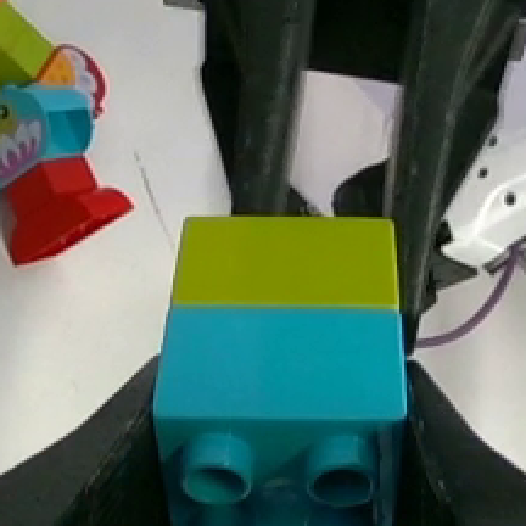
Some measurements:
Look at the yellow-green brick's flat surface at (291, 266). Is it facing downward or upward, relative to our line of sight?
Up
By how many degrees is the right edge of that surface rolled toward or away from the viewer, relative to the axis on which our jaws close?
1° away
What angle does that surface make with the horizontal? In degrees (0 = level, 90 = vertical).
51°
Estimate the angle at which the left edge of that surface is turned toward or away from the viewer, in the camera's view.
0°
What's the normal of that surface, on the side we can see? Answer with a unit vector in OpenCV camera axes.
x=-0.02, y=-0.74, z=-0.67
